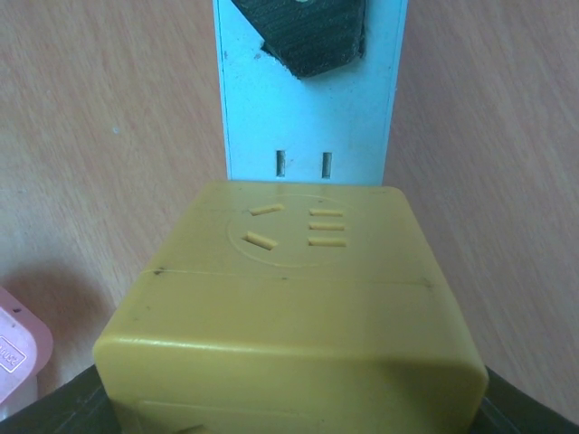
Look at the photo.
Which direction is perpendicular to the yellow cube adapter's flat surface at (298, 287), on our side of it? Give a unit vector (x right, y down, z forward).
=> [0.03, -0.86, -0.51]
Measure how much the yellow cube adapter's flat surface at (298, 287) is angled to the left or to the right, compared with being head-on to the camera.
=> 4° right.
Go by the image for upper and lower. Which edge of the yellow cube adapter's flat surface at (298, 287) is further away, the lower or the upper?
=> Upper.
